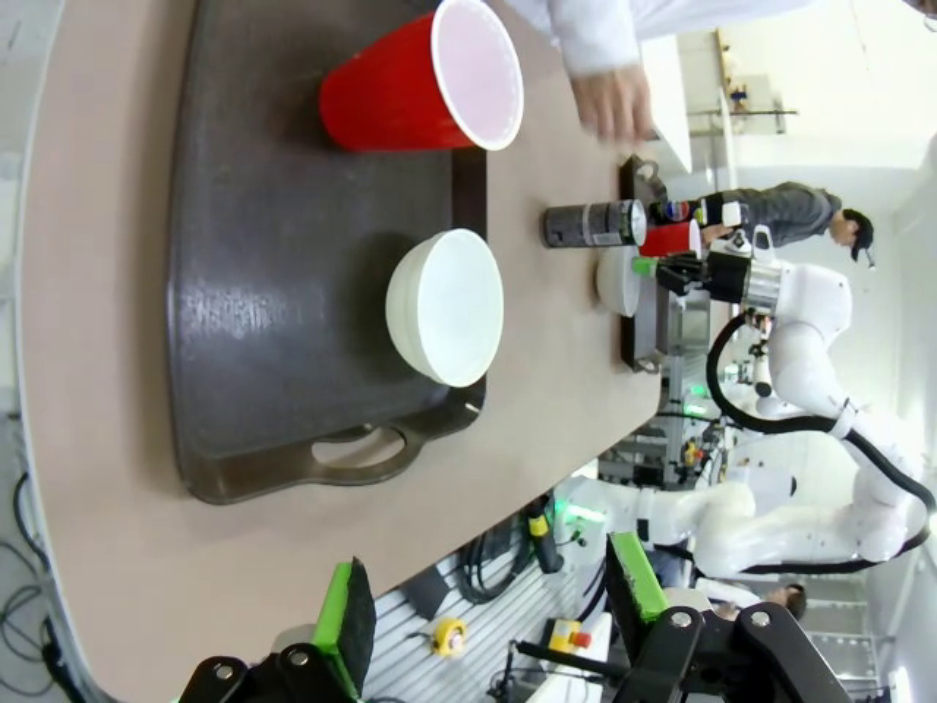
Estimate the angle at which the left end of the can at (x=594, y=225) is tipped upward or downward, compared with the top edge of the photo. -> 4° down.
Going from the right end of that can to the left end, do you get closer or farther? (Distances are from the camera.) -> Farther.
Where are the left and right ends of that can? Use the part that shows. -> (x=542, y=230) and (x=646, y=222)
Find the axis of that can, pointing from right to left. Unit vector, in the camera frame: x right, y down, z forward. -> [-0.82, -0.03, 0.57]
